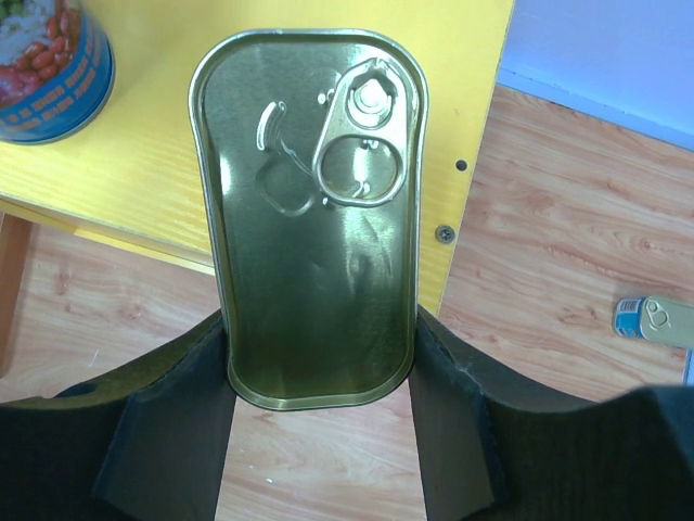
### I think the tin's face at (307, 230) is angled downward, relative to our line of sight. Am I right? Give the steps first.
Normal (right, down, forward): x=0.10, y=0.28, z=-0.96
Result: Yes

